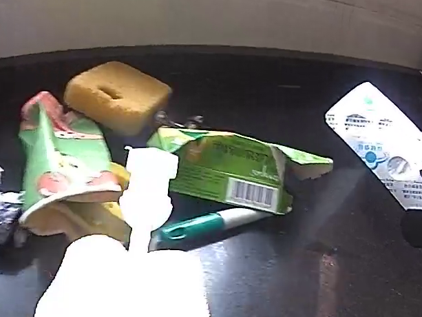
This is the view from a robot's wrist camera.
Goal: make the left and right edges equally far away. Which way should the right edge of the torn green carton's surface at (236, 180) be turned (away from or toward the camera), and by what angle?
turn it toward the camera by 17°
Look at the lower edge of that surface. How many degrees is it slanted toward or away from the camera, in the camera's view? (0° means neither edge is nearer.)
toward the camera by 4°
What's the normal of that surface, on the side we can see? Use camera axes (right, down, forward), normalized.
x=0.23, y=-0.13, z=-0.97
